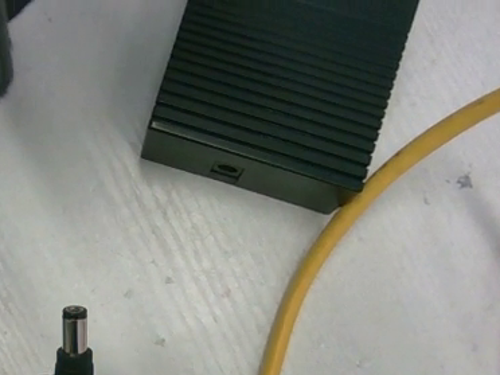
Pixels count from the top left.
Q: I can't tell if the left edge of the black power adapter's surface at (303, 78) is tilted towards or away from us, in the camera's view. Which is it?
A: Towards
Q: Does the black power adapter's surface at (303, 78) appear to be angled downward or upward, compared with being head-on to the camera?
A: Up
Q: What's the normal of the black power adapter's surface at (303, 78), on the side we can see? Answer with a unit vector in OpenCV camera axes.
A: x=0.22, y=-0.26, z=-0.94
